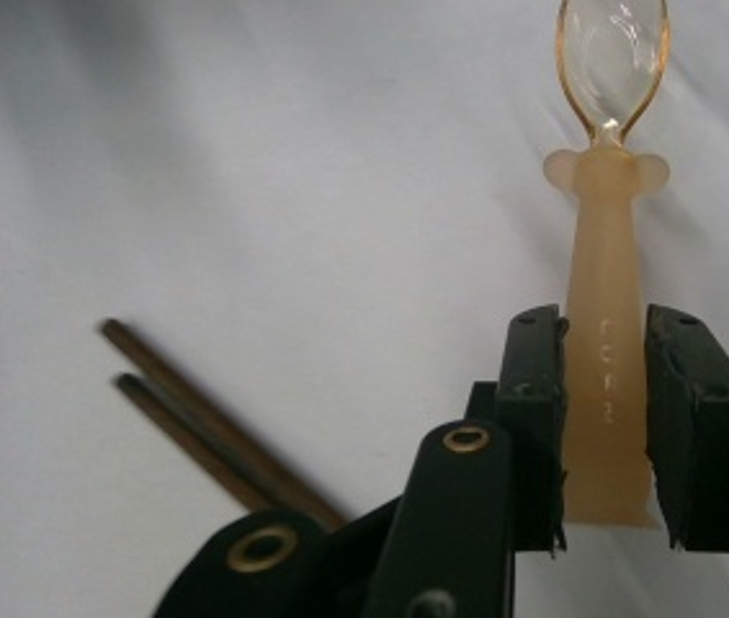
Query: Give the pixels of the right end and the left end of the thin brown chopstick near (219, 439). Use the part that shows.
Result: (332, 536) and (92, 330)
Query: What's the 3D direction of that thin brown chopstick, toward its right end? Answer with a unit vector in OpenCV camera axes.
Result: (0.71, 0.52, -0.48)
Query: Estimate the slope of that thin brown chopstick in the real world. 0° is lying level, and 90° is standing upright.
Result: 0 degrees
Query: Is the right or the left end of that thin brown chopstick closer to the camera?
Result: right
